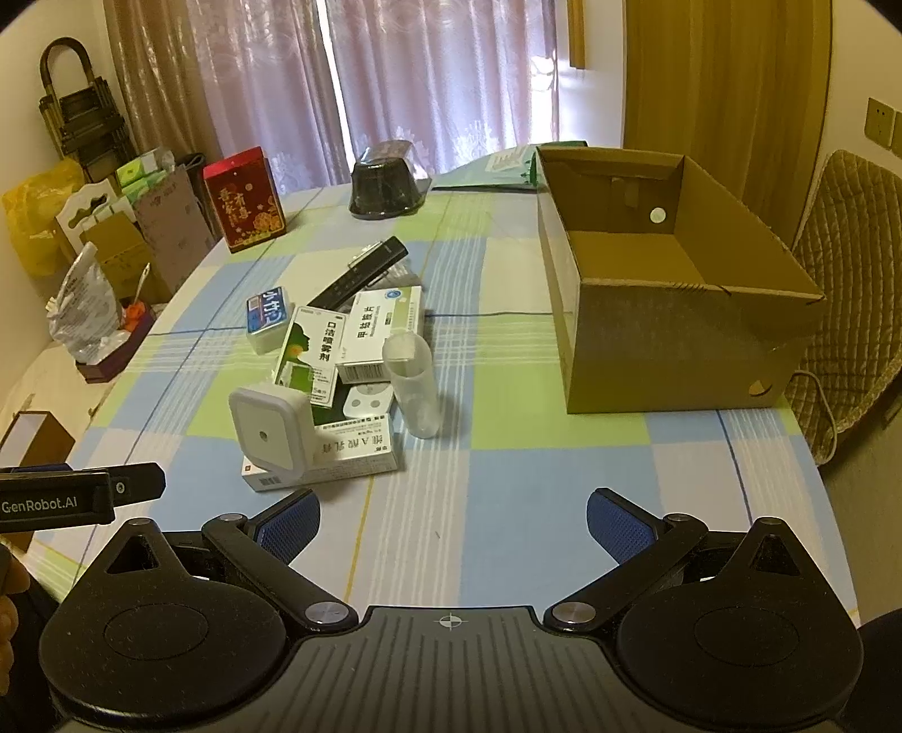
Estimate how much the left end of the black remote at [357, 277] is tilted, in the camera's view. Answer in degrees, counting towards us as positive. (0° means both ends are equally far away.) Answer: 0
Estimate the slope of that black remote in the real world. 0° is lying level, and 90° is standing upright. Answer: 20°
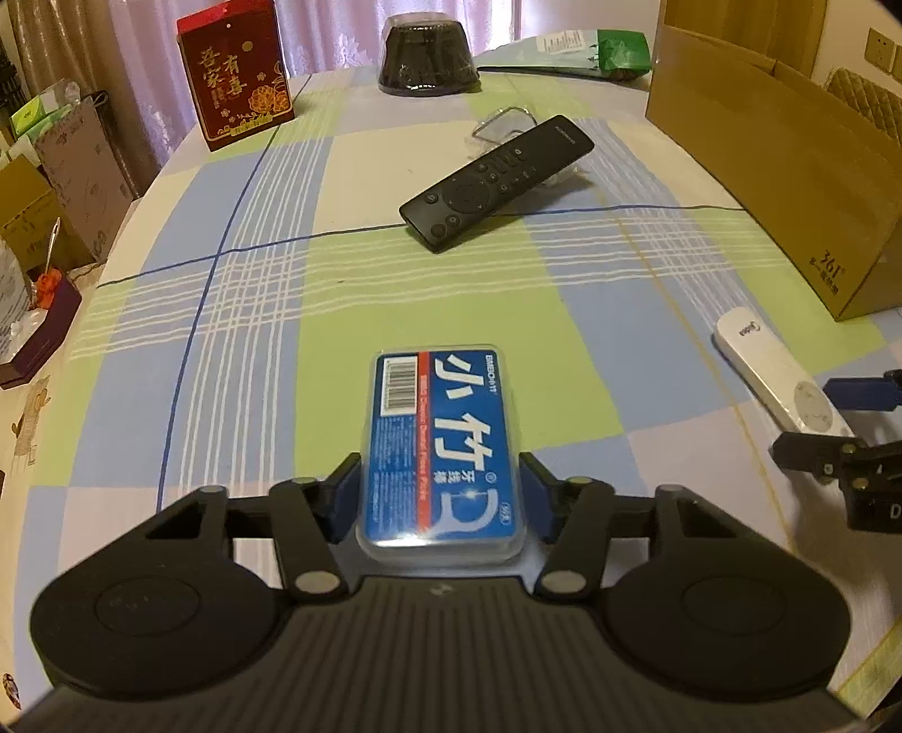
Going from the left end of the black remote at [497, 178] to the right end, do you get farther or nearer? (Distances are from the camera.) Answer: farther
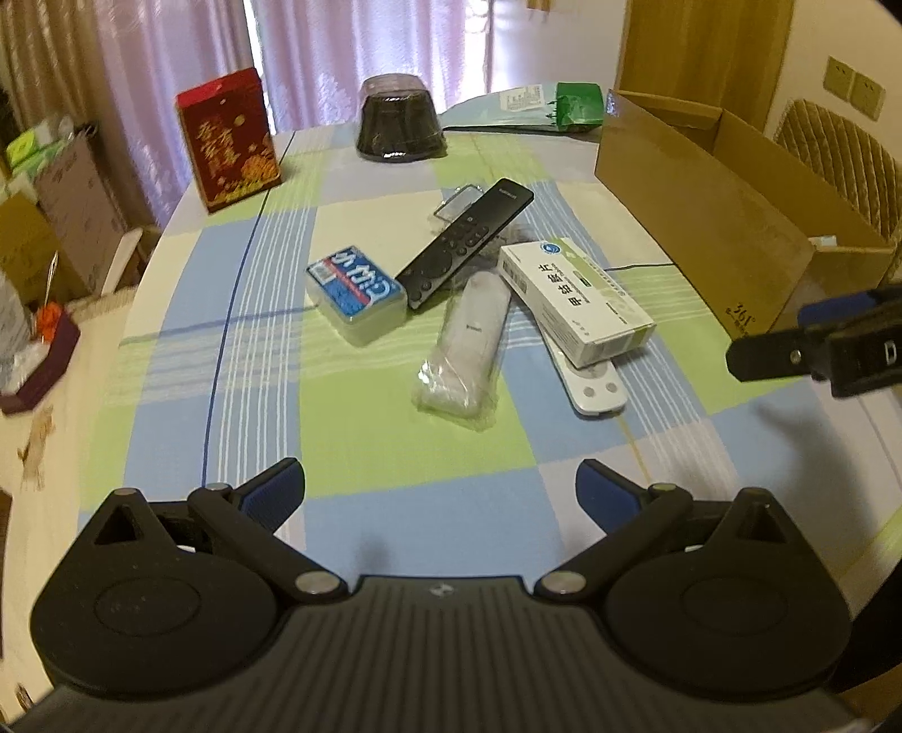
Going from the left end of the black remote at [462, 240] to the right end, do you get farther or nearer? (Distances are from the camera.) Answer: farther
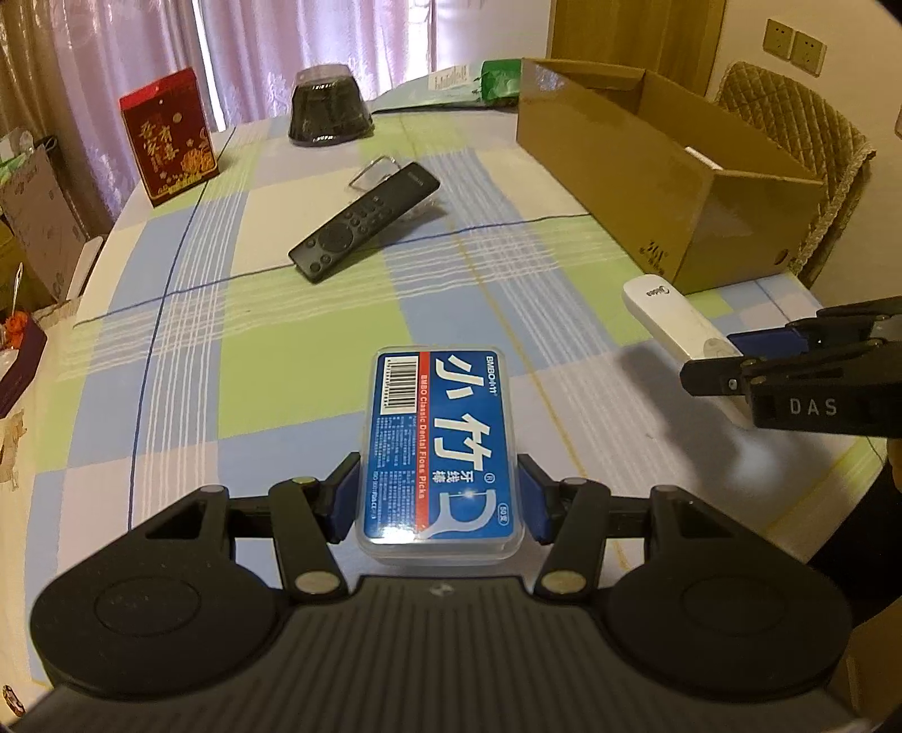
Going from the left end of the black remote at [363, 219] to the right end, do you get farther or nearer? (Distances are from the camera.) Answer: farther
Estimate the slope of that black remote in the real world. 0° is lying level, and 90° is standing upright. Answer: 14°
